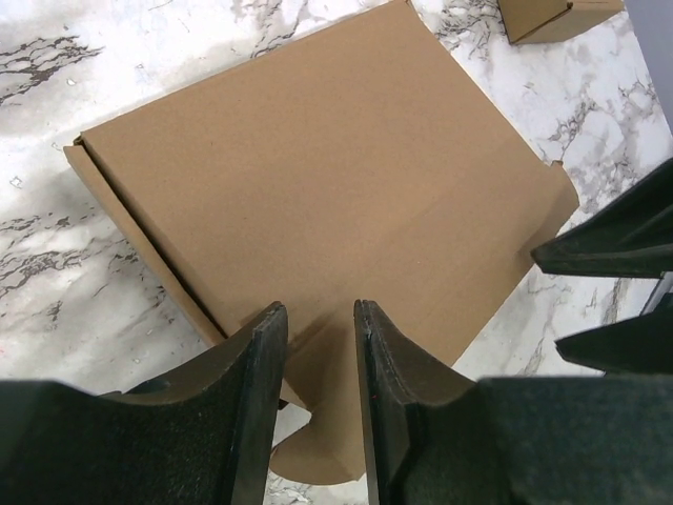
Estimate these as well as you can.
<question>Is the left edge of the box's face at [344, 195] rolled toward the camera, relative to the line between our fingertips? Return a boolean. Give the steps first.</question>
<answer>Normal (right, down, forward): [0.35, -0.32, -0.88]
Line between the fingertips: [1.00, -0.01, 0.00]
Result: true</answer>
